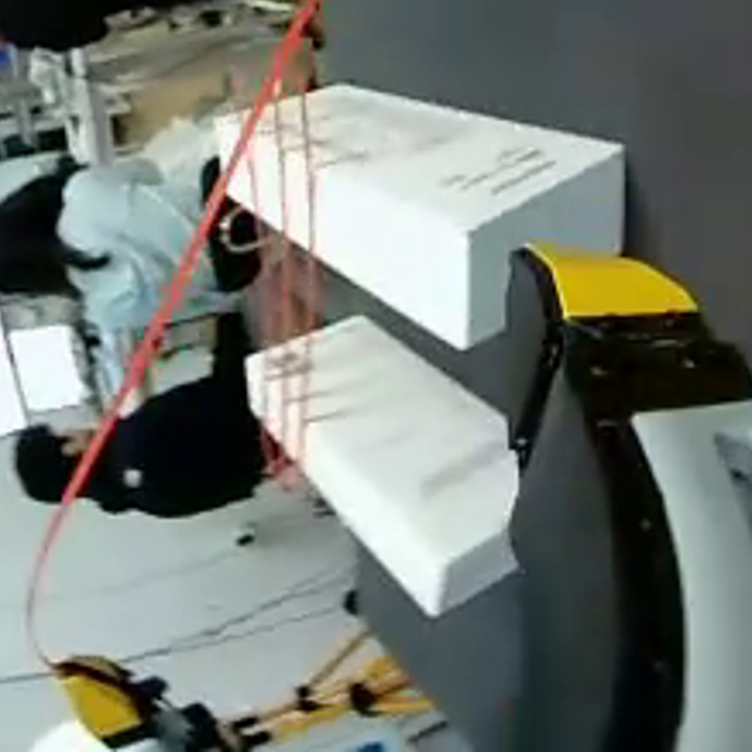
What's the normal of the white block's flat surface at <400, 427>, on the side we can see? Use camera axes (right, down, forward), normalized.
[-0.04, -0.80, -0.60]
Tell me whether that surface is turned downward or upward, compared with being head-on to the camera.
up
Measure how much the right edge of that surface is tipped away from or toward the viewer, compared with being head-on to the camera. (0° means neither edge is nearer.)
toward by 1 degree
